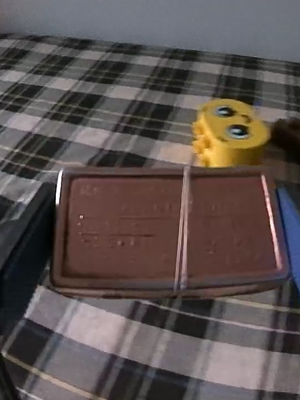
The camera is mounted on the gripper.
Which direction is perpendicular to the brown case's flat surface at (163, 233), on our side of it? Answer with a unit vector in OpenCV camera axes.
x=-0.01, y=-0.39, z=-0.92
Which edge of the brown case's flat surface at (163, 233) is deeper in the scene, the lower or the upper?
the upper edge
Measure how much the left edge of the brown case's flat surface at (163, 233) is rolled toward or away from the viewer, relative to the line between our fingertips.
1° toward the viewer
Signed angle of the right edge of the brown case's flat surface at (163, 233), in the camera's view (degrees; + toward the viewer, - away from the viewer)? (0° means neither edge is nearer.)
-2
